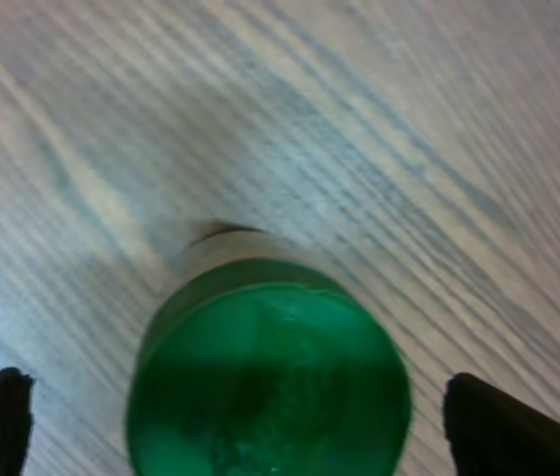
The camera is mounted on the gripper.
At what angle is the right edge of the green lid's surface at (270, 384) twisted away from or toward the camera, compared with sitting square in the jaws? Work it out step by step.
Normal (right, down, forward): x=0.16, y=0.08, z=-0.98
Line between the fingertips: x=1.00, y=0.01, z=0.07
Result: Away by 5 degrees.
